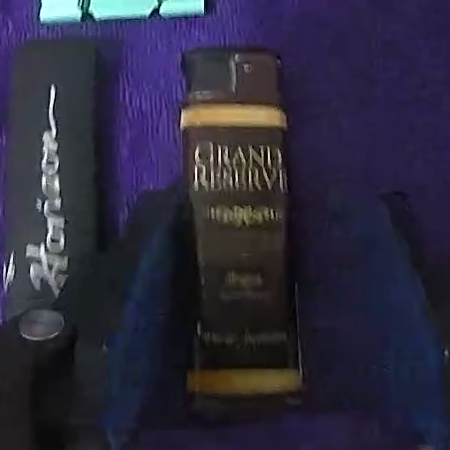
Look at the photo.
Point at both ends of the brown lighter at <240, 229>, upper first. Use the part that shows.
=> <230, 48> and <252, 408>
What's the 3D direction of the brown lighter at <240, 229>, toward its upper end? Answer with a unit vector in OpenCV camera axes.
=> [-0.05, -0.98, 0.20]
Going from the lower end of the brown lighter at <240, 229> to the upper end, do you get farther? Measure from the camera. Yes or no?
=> Yes.
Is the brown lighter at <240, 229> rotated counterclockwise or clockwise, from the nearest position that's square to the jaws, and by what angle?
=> 6 degrees counterclockwise.
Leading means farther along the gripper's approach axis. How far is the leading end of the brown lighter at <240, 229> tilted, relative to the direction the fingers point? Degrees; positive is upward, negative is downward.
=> 47
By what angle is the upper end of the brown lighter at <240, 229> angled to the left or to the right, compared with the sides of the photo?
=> 4 degrees to the left.
